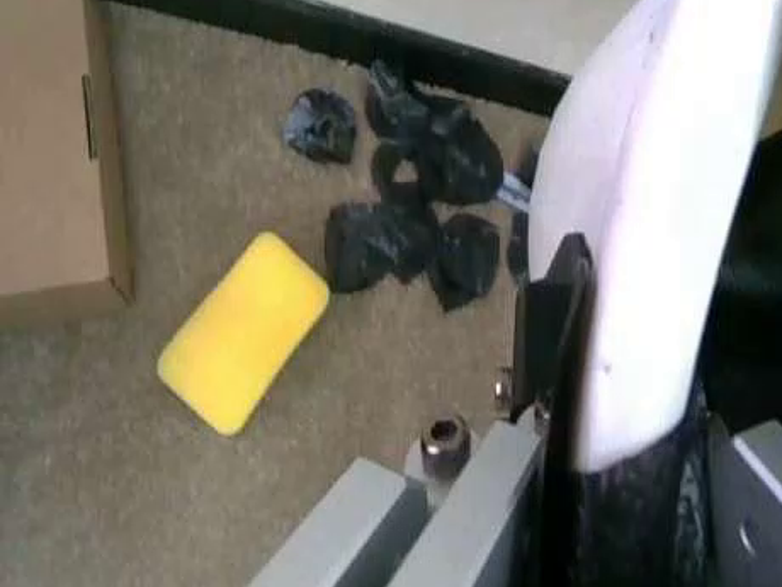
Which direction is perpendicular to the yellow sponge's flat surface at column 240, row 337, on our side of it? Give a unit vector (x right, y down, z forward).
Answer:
x=0.22, y=-0.20, z=-0.96
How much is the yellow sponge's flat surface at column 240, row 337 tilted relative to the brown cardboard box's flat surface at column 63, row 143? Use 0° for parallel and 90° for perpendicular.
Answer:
6 degrees.
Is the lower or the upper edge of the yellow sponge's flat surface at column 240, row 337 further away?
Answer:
The upper edge.
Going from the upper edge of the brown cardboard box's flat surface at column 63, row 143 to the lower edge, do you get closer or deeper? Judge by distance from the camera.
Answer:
Closer.
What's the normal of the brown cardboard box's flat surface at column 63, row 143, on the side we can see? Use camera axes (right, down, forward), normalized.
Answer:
x=0.17, y=-0.29, z=-0.94
